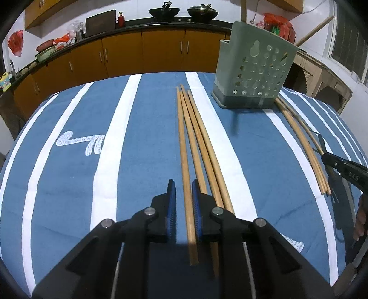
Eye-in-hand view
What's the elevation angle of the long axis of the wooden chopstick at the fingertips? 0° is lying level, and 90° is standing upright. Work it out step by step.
Ends: lower (194, 265); upper (177, 87)
Axis, upper to lower (right, down, forward): x=0.07, y=0.77, z=-0.63
Up: x=0.06, y=-0.62, z=-0.78
Result: 1°.
